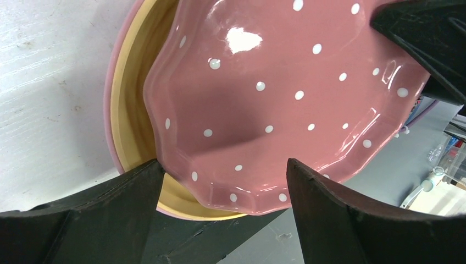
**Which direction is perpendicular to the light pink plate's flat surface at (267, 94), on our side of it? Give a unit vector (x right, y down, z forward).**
(0.32, 0.51, -0.80)

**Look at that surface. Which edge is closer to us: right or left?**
left

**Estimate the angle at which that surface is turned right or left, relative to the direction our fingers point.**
20° right

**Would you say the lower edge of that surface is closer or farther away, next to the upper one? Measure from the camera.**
farther away

